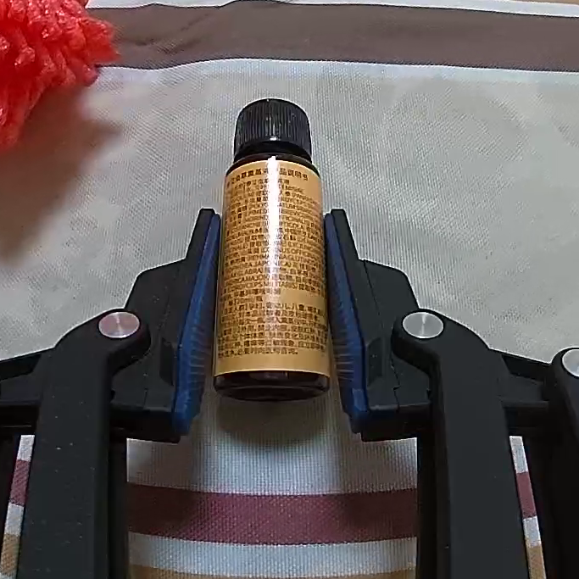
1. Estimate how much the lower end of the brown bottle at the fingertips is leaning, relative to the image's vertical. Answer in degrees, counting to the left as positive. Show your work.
Ends: lower 271,400; upper 275,99
Result: 1
